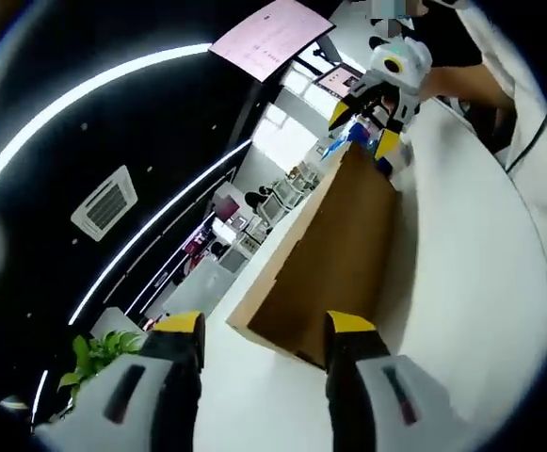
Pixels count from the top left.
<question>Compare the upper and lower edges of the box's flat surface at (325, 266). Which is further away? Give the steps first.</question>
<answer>Normal (right, down, forward): x=0.44, y=-0.33, z=-0.84
Result: upper</answer>
